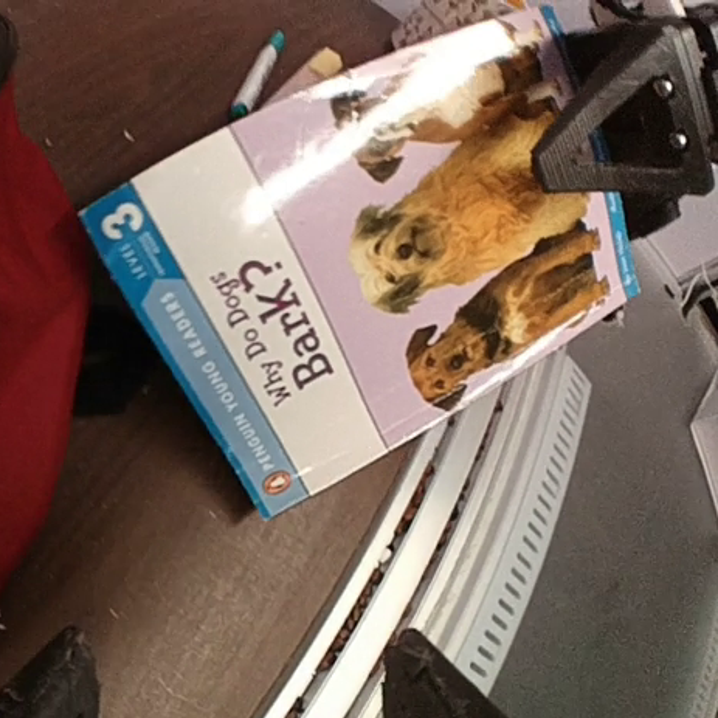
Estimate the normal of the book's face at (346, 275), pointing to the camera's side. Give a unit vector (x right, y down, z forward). (0.36, 0.31, -0.88)
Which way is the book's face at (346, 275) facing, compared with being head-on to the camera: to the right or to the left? to the right
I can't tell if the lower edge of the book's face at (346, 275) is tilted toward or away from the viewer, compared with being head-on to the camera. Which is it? away from the viewer
